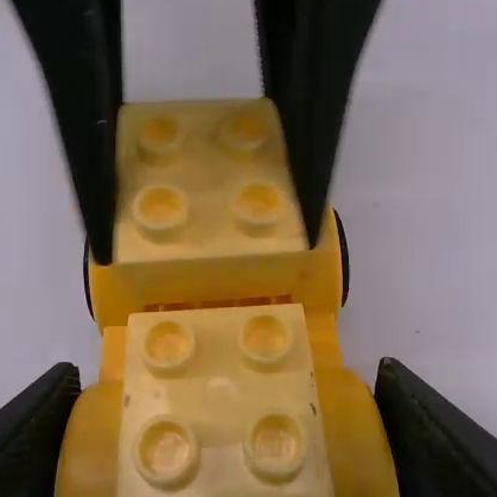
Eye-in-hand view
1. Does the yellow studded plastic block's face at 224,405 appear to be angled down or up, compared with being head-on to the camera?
Up
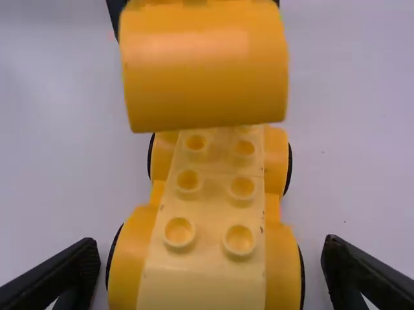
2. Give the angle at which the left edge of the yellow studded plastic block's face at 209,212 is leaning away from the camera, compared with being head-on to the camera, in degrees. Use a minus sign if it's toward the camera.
-4
